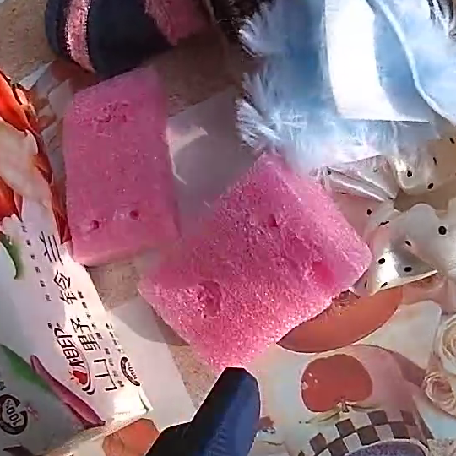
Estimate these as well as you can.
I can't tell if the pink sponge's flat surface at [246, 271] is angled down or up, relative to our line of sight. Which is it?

Down.

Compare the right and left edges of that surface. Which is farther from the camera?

Left.

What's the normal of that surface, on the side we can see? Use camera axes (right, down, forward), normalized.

(-0.34, 0.21, -0.92)

